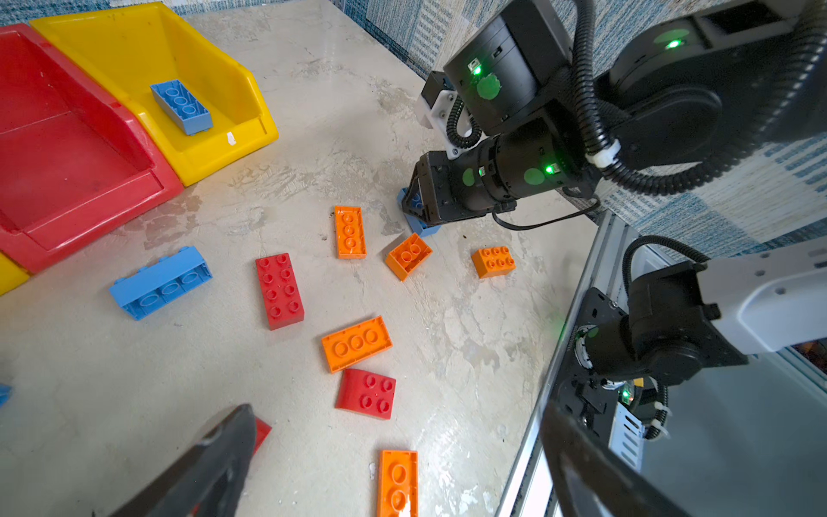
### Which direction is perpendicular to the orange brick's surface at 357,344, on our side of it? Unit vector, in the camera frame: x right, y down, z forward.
[0.36, -0.45, -0.82]

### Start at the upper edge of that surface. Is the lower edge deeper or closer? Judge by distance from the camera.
closer

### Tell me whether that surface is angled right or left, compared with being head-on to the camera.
right

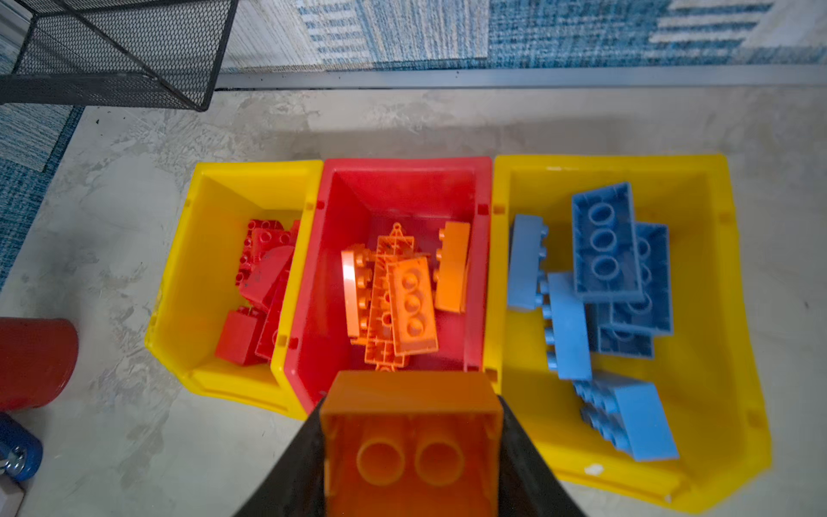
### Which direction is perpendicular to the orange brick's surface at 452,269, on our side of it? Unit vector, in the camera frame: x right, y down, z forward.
[-0.39, -0.23, -0.89]

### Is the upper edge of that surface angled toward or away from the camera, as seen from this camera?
away

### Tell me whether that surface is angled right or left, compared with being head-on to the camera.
left

